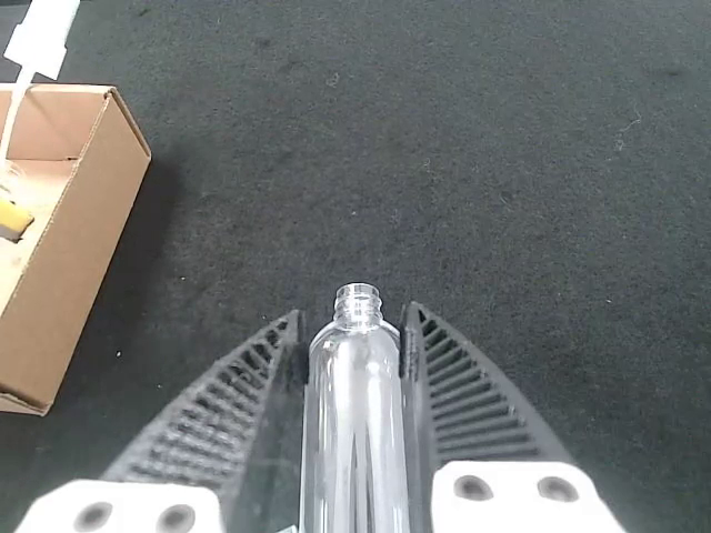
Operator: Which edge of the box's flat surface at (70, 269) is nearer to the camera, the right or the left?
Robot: the left edge
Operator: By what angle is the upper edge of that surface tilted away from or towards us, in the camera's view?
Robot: towards us by 8°
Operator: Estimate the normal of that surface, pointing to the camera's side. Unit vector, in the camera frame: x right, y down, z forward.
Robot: x=0.99, y=0.07, z=-0.08
